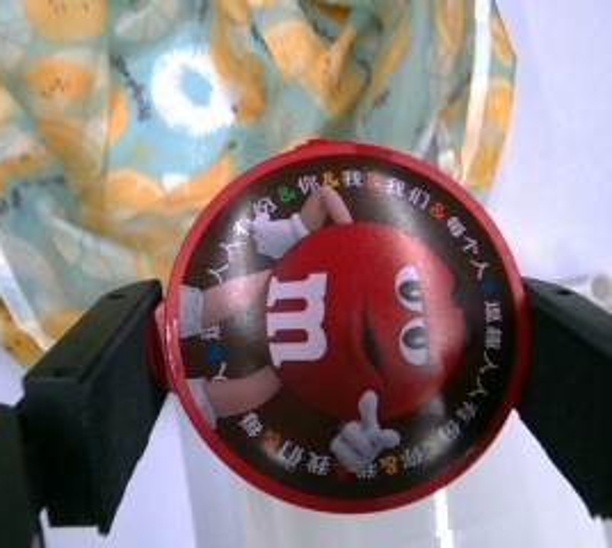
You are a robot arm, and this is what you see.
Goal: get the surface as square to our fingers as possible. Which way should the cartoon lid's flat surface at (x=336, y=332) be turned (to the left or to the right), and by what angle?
turn it 1° to the left

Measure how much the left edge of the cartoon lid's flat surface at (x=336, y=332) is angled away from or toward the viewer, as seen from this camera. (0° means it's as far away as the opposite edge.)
7° toward the viewer

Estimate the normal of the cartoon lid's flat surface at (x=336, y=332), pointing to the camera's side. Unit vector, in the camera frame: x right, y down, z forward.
x=0.06, y=0.01, z=-1.00

